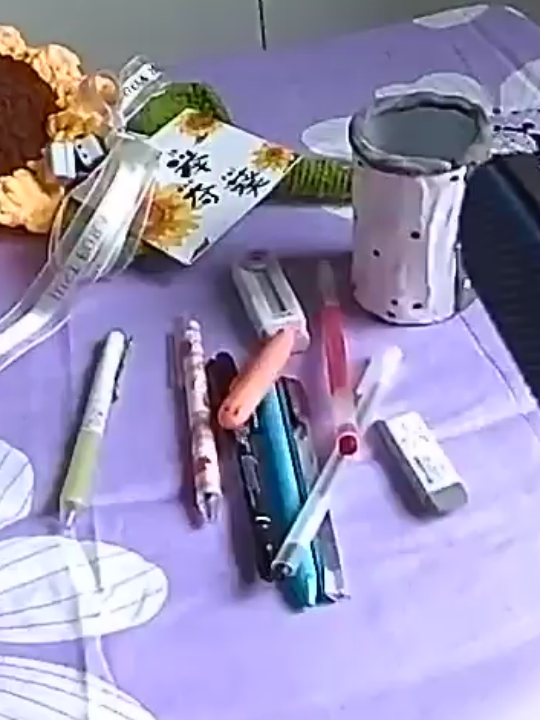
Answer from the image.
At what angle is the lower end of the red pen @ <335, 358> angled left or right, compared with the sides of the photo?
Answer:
Right by 7°.
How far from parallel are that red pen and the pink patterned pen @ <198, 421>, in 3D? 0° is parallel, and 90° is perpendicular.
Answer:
8°.
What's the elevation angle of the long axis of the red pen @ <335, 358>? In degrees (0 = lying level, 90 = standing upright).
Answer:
4°.
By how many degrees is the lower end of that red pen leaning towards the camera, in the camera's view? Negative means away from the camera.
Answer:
51
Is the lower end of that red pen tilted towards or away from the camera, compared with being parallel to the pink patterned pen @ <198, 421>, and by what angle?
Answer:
Towards by 4°.
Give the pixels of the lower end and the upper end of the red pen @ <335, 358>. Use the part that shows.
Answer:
<346, 456> and <322, 260>
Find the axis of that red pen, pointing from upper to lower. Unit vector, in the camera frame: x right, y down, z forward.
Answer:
(0.03, 0.64, -0.77)
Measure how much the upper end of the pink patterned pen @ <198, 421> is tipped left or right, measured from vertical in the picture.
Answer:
Left by 7°.
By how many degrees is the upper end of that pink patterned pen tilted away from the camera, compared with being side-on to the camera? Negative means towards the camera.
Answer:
44
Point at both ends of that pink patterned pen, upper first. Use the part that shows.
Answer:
<186, 319> and <210, 523>
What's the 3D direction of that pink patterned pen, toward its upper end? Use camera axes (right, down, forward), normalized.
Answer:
(-0.16, -0.67, 0.73)
